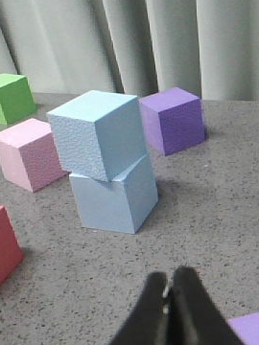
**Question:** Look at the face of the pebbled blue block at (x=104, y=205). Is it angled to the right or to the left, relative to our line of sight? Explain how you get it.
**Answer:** Normal (right, down, forward): [-0.44, 0.51, -0.74]
Result: left

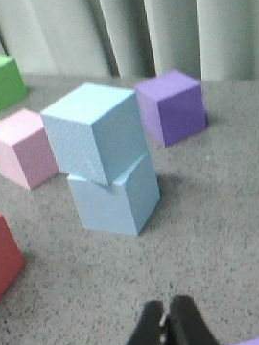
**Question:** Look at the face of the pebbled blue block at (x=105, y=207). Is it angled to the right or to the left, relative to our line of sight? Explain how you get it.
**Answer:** Normal (right, down, forward): [-0.42, 0.57, -0.71]
Result: left

